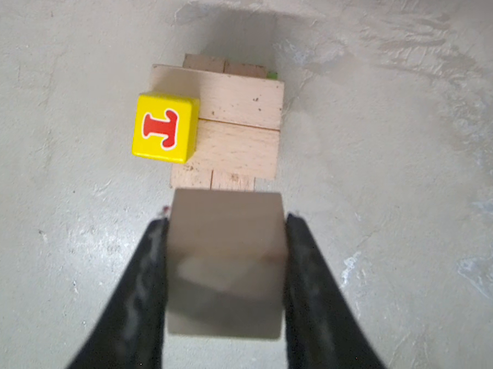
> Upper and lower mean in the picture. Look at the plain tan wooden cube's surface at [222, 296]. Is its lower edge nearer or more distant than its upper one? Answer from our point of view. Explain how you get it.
Normal (right, down, forward): x=0.02, y=0.52, z=-0.86
Result: More distant.
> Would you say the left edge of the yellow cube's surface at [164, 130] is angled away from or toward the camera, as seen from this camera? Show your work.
Normal (right, down, forward): x=-0.10, y=0.27, z=-0.96
Result: Away from the camera.
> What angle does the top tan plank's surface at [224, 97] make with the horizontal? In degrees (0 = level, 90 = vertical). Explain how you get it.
Normal (right, down, forward): x=-0.09, y=0.27, z=-0.96
Up: x=-0.09, y=0.28, z=-0.96
Result: 1°.
